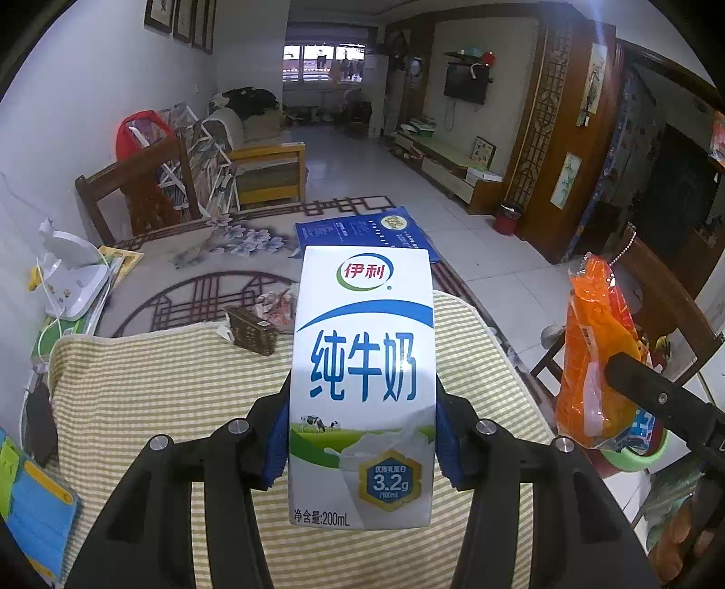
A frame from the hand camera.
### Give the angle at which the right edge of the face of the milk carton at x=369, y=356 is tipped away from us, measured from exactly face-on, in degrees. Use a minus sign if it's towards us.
4

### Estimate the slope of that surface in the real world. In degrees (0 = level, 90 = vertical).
25°

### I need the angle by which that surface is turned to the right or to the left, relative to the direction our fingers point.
right by 2°

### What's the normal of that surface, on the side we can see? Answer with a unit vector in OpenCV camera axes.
[0.04, -0.35, -0.93]

